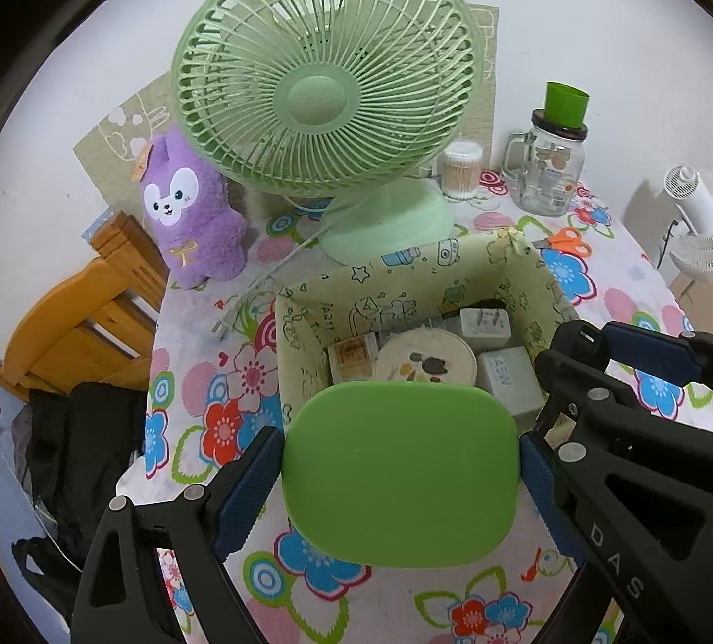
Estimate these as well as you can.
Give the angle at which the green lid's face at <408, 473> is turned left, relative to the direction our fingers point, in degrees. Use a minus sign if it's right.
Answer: 2
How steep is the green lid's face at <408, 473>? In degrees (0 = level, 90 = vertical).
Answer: 12°
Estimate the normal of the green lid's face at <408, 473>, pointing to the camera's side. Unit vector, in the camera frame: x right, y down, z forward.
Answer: [-0.15, -0.35, -0.93]
